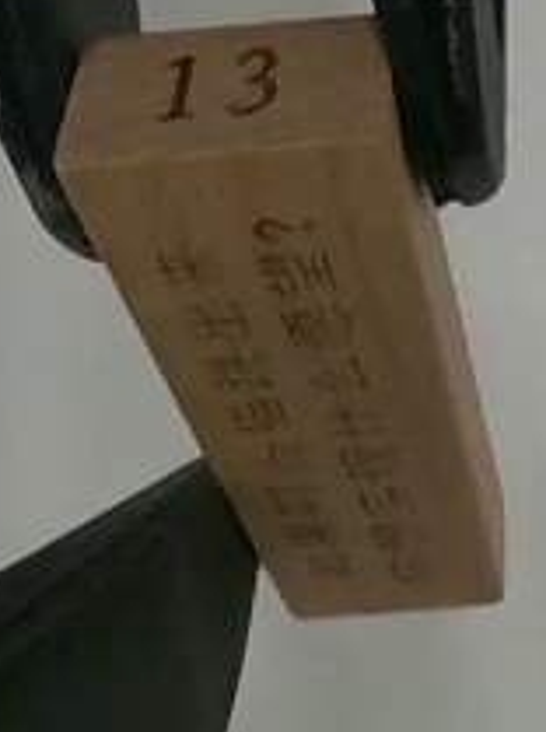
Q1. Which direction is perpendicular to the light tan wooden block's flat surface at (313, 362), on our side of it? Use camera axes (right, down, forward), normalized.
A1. [-0.10, 0.74, -0.67]

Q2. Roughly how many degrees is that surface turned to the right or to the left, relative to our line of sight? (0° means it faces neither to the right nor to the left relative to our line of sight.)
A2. Left by 6°.

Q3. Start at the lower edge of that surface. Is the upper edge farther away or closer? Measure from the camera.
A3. Closer.

